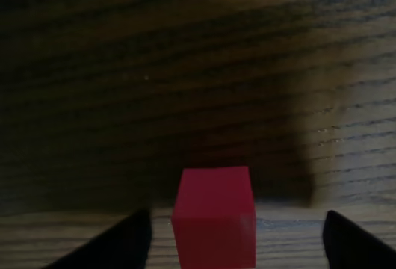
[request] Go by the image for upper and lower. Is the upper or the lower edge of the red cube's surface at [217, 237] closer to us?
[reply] Upper
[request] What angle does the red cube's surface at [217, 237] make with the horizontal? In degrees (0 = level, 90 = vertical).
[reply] 2 degrees
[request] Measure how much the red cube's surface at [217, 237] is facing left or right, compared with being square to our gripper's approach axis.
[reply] Right by 6 degrees
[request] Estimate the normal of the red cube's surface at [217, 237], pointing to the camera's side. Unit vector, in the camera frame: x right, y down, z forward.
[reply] [-0.10, 0.37, -0.92]
